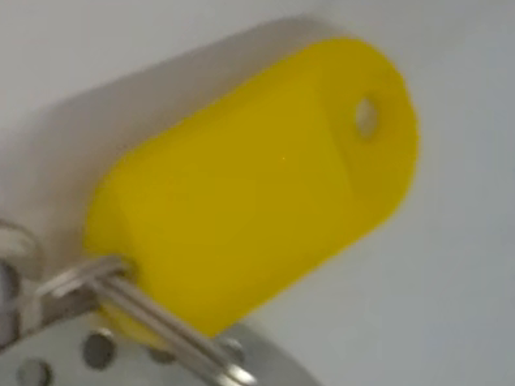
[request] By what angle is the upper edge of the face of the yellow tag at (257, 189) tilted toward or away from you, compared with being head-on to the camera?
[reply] Away by 6°.
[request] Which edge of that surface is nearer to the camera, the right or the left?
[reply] Left.
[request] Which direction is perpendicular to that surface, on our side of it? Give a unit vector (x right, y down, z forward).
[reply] [0.75, -0.06, -0.66]
